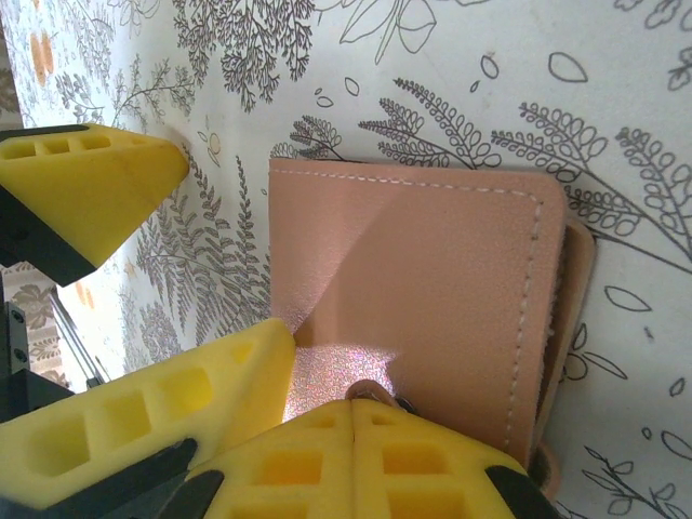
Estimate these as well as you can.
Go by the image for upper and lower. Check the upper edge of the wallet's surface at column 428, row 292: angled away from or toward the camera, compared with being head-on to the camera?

Toward

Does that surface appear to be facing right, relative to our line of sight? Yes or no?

No

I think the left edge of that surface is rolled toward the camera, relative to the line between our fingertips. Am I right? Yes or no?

No

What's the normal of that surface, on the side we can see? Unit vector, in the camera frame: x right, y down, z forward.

(-0.70, 0.17, -0.69)

